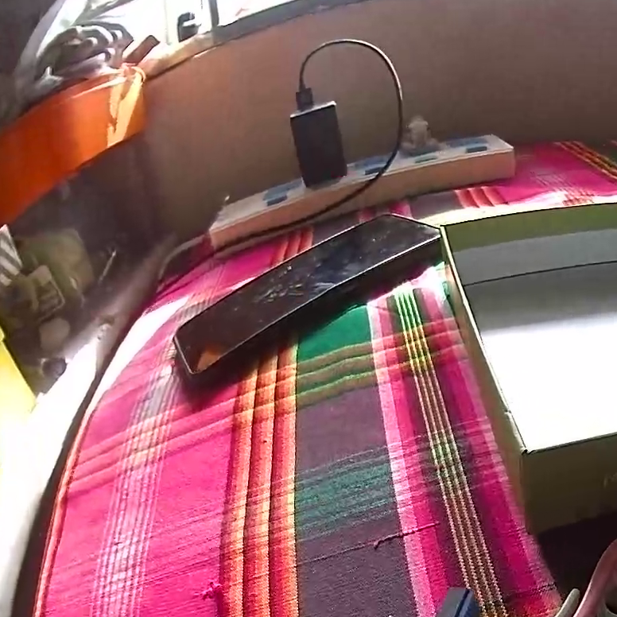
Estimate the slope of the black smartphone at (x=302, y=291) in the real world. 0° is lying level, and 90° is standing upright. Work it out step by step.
Ends: right (x=439, y=229); left (x=175, y=369)
Axis, left to right (right, down, forward): (0.88, -0.43, 0.19)
Up: (-0.32, -0.83, -0.45)
Result: 0 degrees

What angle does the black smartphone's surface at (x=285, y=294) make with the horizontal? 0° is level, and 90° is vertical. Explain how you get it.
Normal (right, down, forward): (-0.33, -0.83, -0.44)
Up: (-0.32, -0.83, -0.45)
Result: 1 degree

